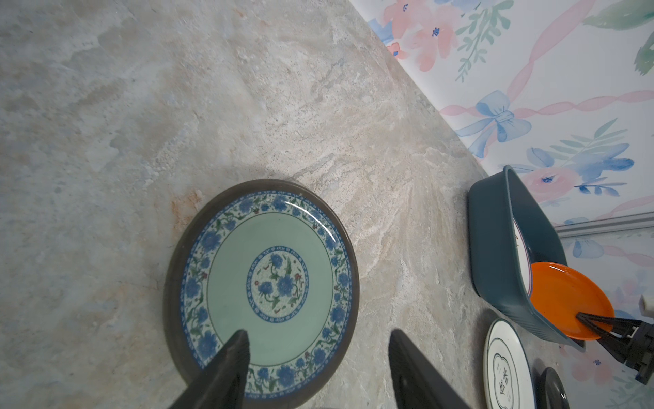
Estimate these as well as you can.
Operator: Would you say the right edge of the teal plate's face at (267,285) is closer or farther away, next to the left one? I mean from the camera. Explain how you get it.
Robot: Normal (right, down, forward): (0.63, -0.23, -0.74)
Result: Farther away
